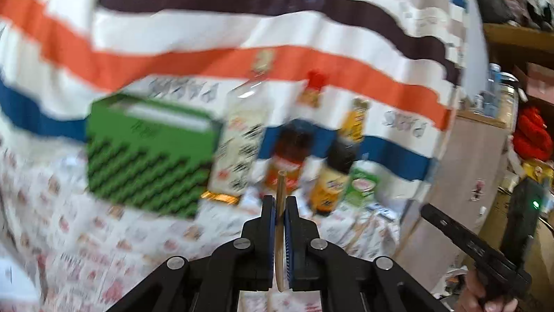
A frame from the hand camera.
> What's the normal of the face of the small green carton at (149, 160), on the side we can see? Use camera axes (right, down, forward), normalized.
x=0.33, y=0.38, z=-0.86
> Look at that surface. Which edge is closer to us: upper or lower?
The upper edge.
